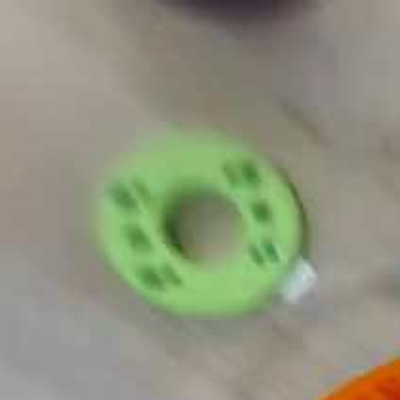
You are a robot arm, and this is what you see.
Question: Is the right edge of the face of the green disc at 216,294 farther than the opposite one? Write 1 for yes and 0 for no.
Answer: 0

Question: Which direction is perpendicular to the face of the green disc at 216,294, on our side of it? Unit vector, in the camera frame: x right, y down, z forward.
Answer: (-0.22, -0.07, -0.97)

